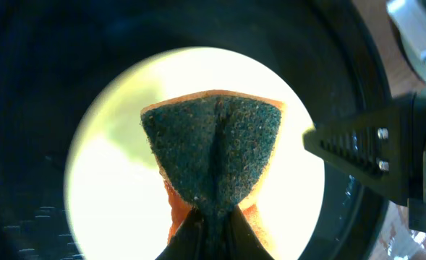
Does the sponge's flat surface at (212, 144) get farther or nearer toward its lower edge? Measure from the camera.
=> Nearer.
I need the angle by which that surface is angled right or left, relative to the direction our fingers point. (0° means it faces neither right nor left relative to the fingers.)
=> Left by 3 deg.
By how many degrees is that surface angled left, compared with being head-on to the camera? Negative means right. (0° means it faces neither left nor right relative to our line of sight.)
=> 2
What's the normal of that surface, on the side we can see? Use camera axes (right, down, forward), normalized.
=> x=-0.04, y=-0.30, z=-0.95
